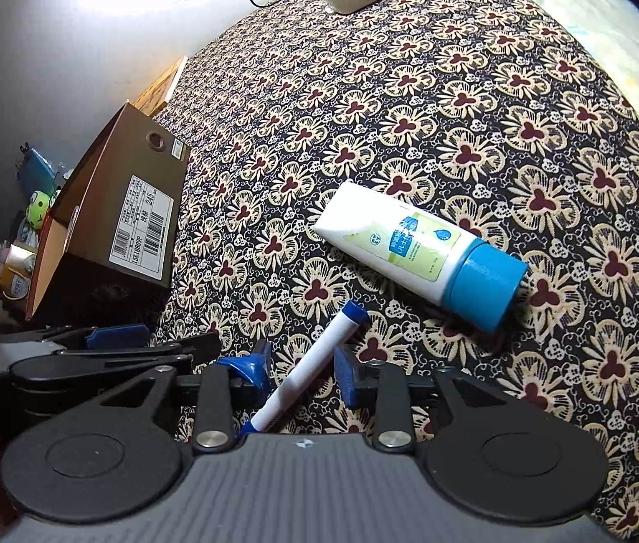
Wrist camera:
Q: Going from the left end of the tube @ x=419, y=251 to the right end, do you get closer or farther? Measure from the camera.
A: Closer.
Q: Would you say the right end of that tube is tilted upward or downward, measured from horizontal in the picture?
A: Downward.
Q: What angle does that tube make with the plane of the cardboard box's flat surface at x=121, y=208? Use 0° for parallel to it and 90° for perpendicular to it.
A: 45°.
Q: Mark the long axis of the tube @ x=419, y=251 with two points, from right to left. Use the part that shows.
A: x=510, y=304 and x=324, y=202
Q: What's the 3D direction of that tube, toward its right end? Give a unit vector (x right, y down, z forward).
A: x=0.66, y=0.46, z=-0.60
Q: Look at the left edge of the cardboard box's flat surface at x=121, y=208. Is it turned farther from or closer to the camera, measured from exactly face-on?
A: Closer to the camera.
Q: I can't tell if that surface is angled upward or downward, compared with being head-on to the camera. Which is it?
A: Upward.
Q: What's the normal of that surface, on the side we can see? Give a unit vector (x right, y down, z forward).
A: x=0.86, y=-0.26, z=-0.43
